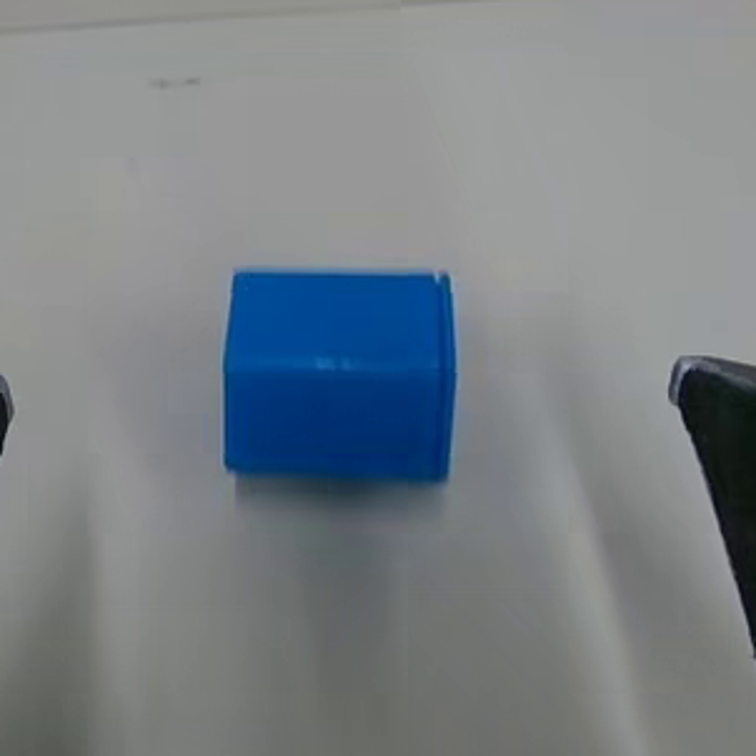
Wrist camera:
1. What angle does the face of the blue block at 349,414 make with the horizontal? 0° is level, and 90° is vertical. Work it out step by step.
Normal (right, down, forward): (-0.01, 0.61, -0.79)
Up: (0.06, -0.61, -0.79)
Result: 75°
